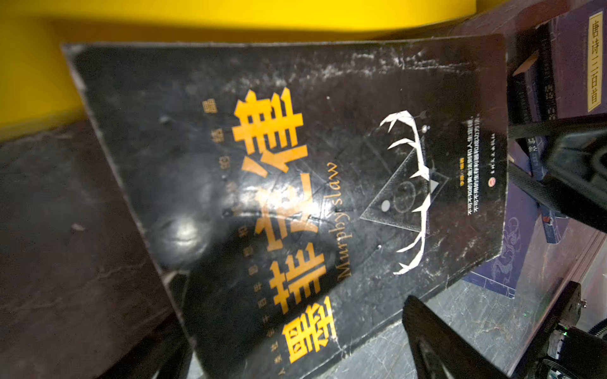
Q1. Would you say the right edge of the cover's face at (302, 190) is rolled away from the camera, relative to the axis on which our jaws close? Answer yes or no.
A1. yes

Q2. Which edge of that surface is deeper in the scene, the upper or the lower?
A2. the lower edge

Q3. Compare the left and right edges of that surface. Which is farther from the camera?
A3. the right edge

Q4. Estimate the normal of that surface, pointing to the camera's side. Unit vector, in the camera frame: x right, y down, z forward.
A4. (0.46, 0.15, -0.88)

